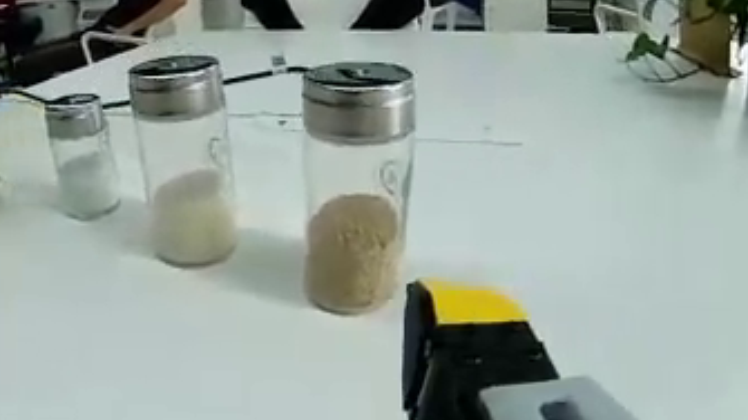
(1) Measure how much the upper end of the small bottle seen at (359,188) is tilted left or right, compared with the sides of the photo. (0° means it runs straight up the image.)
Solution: 1 degree right
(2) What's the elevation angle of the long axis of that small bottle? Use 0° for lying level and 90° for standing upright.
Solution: 88 degrees
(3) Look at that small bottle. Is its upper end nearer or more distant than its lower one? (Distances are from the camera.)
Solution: nearer
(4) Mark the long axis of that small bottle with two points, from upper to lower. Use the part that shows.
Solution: (356,62) and (352,314)
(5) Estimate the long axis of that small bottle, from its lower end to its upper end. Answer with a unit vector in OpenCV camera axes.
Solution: [0.02, -0.87, -0.49]
